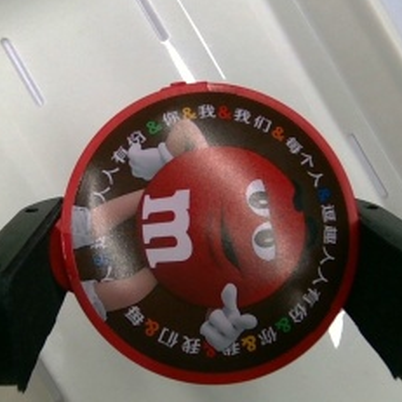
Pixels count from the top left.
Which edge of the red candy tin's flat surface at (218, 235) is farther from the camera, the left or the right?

right

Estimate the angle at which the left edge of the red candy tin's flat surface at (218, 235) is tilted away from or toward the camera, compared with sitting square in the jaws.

0°

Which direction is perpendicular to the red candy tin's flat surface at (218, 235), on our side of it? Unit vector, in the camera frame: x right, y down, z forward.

(0.10, -0.02, -0.99)

